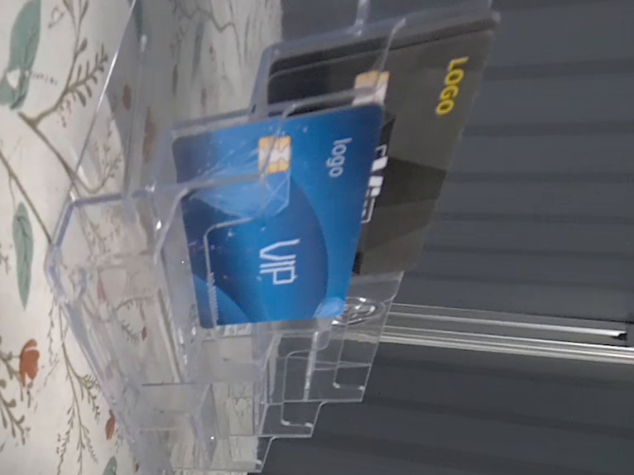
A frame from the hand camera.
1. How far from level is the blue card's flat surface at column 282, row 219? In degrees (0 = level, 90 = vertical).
79°
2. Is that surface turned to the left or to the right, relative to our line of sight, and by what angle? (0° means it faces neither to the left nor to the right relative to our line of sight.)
5° to the right
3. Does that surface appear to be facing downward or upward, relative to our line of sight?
Downward
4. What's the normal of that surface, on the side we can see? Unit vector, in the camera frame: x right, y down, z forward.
[0.08, 0.75, -0.65]
